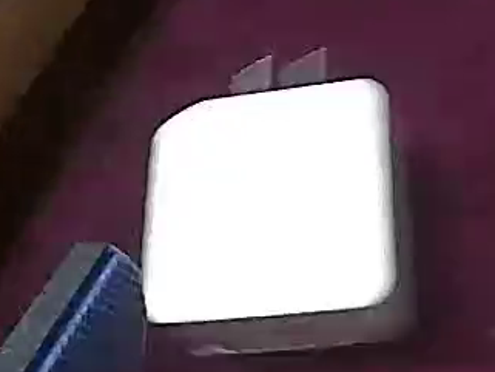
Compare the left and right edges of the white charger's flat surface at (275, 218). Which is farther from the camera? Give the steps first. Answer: Normal (right, down, forward): (-0.32, -0.43, -0.85)
Result: the left edge
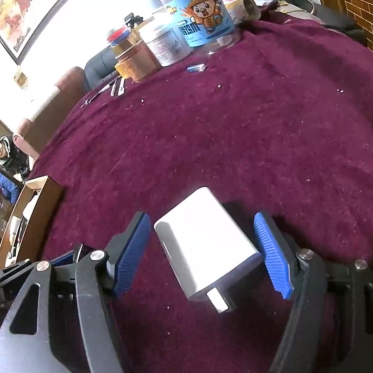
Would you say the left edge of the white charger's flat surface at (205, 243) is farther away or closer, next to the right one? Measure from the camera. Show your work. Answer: Normal (right, down, forward): (-0.48, -0.53, -0.70)
Result: farther away
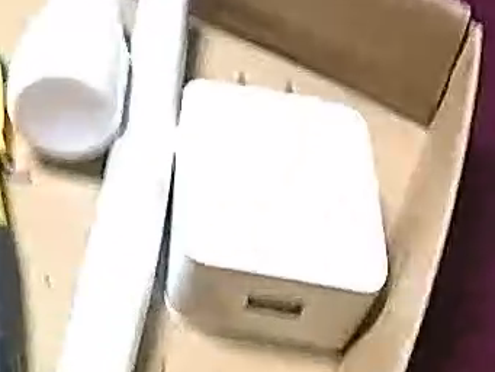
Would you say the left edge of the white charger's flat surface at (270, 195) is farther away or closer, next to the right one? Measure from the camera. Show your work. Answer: Normal (right, down, forward): (0.18, -0.65, -0.74)
Result: closer
